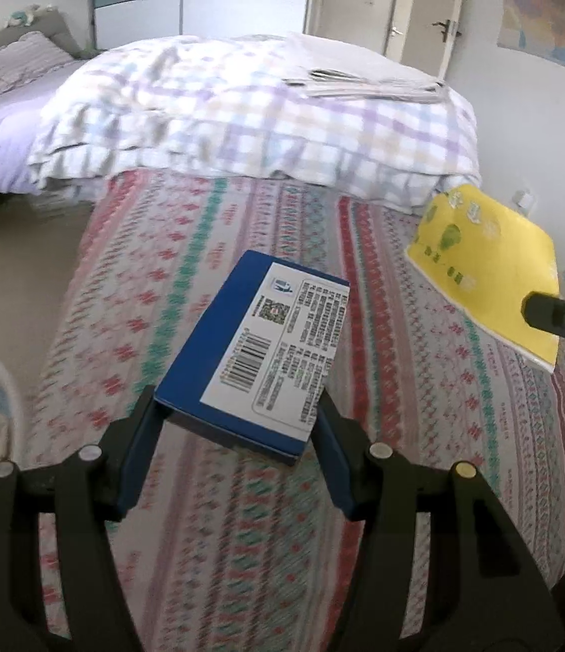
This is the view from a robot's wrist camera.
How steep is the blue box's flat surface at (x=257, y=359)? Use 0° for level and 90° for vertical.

2 deg

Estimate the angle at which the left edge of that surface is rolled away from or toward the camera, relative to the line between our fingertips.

4 deg toward

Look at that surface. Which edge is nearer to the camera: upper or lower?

lower

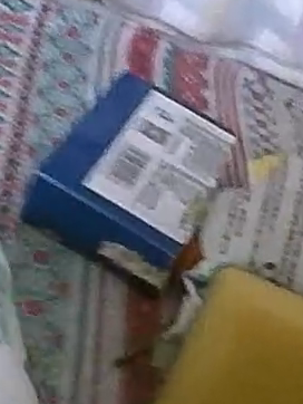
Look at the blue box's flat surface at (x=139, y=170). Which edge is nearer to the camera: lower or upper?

lower

